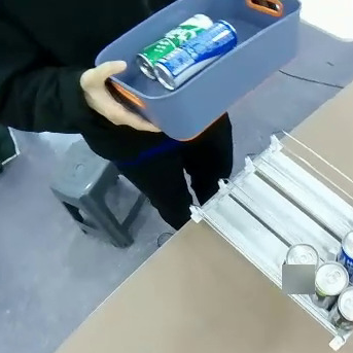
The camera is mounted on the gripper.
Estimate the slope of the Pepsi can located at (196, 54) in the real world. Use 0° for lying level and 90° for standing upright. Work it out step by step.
Ends: left (159, 81); right (234, 29)
Axis, right to left (right, down, forward): [-0.73, 0.66, -0.17]
Up: [-0.27, -0.52, -0.81]
Result: 0 deg.
